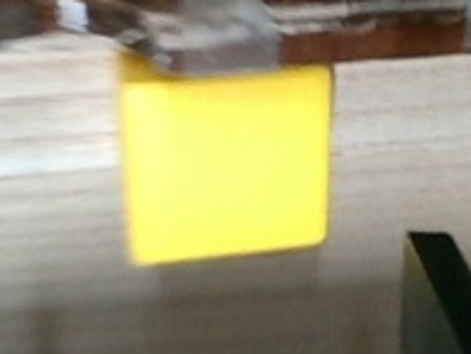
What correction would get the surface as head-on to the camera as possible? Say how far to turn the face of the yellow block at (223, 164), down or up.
turn it 35° up

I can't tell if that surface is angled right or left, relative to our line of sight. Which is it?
right

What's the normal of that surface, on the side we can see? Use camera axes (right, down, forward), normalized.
(0.19, 0.58, -0.79)

